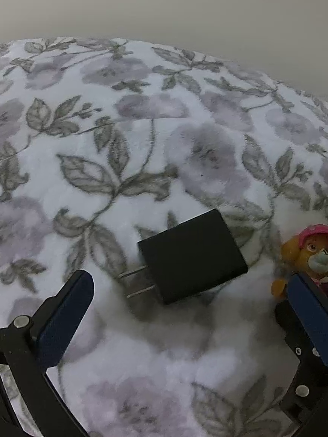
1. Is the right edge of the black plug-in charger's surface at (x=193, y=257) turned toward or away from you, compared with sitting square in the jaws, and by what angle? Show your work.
Normal (right, down, forward): (0.02, -0.35, -0.94)
Line between the fingertips: (1.00, 0.01, -0.09)
Result: 6° away from me.
